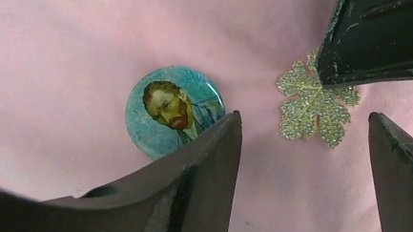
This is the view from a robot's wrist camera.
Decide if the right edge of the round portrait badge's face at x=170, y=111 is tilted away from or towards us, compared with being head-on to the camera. Towards us.
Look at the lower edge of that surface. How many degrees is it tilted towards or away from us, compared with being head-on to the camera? 2° away from us.
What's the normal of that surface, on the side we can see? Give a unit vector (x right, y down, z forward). x=-0.24, y=0.04, z=-0.97
